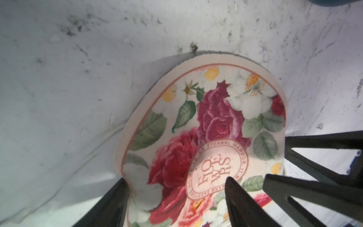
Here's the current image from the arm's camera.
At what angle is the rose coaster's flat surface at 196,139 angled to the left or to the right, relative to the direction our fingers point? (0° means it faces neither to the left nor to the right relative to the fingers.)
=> 19° right.
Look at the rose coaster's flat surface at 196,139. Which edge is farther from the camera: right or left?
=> Right.
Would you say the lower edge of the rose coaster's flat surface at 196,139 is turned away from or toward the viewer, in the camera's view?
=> Away.
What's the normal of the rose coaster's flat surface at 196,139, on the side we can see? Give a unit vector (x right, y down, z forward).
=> x=0.33, y=0.23, z=-0.91
